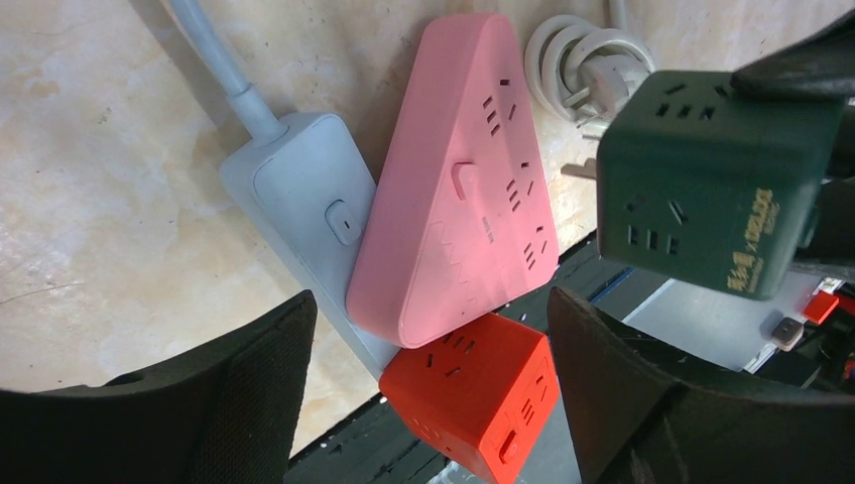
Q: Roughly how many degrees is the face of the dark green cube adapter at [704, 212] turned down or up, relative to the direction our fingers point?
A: Up by 1 degree.
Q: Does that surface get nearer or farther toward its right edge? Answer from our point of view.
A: Nearer.
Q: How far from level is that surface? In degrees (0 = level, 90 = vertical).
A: 71 degrees.
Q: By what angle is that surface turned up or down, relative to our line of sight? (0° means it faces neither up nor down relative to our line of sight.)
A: Down by 34 degrees.
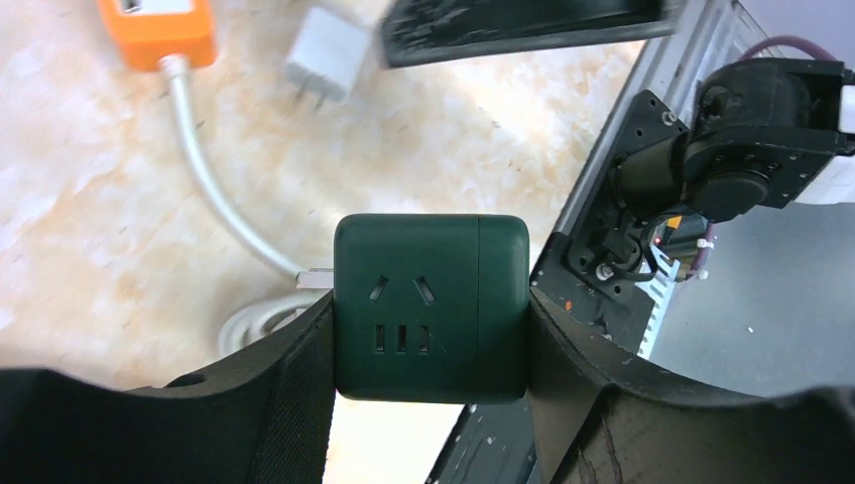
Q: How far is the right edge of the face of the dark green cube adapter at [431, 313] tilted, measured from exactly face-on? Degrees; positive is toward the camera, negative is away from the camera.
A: 0
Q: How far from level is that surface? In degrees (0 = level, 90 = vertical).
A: 24 degrees.
